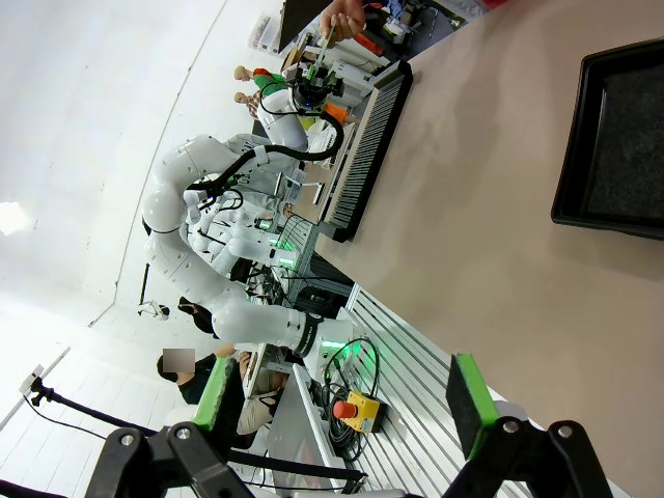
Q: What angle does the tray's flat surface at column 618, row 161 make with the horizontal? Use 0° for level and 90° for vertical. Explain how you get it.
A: Normal (right, down, forward): (-0.91, -0.33, -0.25)
Up: (-0.91, -0.32, -0.28)
Result: 2°
